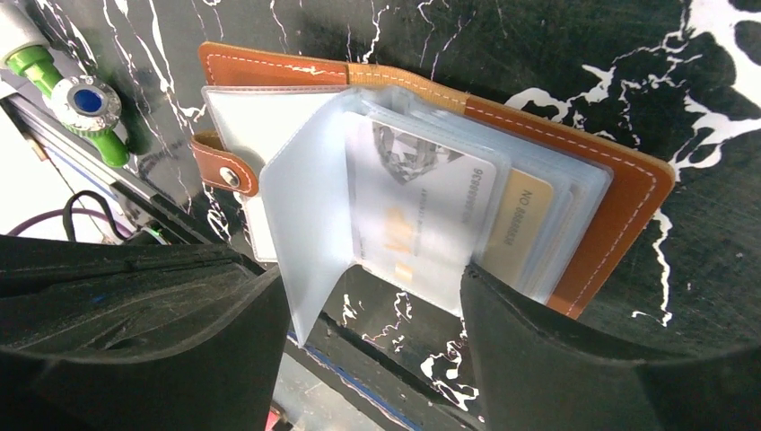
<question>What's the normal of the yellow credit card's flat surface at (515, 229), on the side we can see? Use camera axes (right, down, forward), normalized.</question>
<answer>x=-0.53, y=0.59, z=-0.60</answer>
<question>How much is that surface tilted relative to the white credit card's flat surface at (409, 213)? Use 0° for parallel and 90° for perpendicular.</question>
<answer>3 degrees.</answer>
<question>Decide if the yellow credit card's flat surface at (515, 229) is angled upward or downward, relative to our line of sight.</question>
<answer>Down.</answer>
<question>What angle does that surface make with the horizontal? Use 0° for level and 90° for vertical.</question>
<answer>2 degrees.</answer>
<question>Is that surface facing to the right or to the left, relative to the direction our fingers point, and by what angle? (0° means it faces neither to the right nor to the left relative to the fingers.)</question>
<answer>Left by 33 degrees.</answer>
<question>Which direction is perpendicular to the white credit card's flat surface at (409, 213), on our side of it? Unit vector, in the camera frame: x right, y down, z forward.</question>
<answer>x=-0.49, y=0.63, z=-0.60</answer>
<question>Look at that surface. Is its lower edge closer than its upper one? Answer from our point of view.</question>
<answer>Nope.</answer>
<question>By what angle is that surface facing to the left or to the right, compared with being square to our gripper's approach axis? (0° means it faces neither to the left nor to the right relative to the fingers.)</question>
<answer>Left by 30 degrees.</answer>
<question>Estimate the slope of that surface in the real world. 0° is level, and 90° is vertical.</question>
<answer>6 degrees.</answer>
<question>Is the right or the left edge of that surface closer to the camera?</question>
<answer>Right.</answer>
